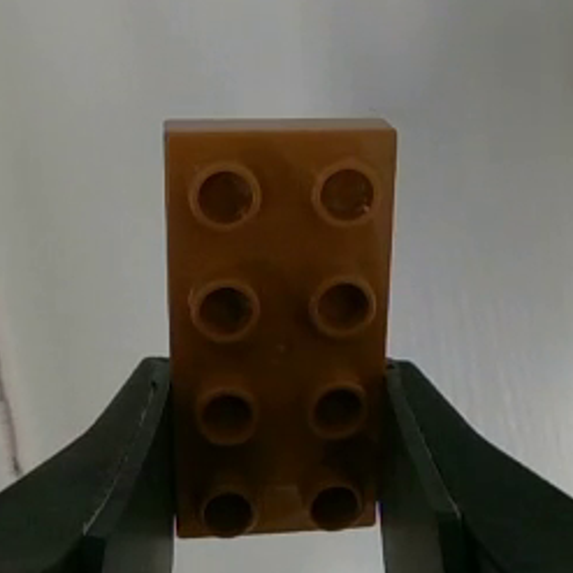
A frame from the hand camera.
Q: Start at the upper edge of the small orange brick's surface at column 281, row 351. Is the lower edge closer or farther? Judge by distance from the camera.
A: Farther
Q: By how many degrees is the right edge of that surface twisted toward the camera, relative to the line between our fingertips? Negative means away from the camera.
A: -4
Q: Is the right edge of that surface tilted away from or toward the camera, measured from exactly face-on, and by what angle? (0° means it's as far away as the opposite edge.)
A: 4 deg away from the camera
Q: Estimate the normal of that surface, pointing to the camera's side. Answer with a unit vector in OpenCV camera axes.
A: (0.07, 0.29, -0.95)
